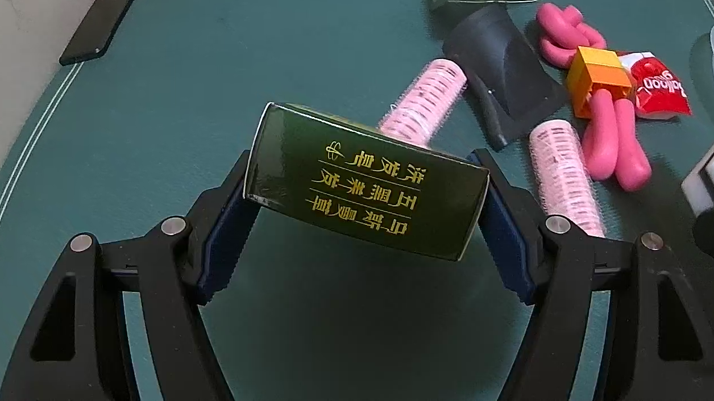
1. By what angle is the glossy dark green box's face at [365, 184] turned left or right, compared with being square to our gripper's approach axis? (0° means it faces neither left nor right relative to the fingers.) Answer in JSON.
{"direction": "right", "degrees": 1}
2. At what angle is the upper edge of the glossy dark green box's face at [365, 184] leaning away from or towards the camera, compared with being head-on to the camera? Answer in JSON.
{"direction": "towards", "degrees": 10}
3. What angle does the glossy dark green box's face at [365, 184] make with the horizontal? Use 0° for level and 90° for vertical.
36 deg
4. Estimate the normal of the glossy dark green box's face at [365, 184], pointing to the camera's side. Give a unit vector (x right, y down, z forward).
[-0.01, 0.22, -0.98]
